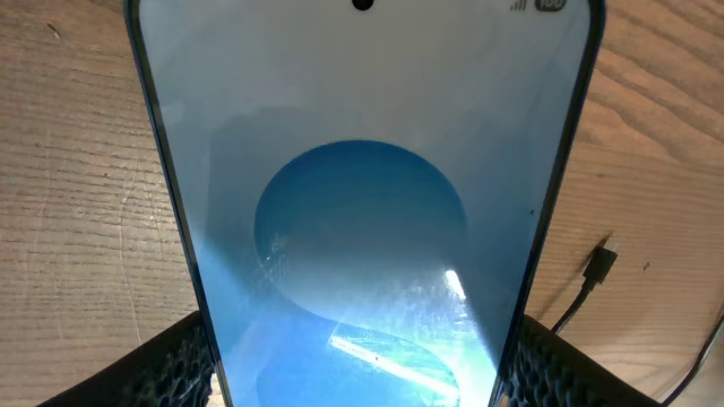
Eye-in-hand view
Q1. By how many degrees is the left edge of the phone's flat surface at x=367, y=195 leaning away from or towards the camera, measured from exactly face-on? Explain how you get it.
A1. Normal (right, down, forward): (-0.03, 0.39, -0.92)
Result: 1° away from the camera.

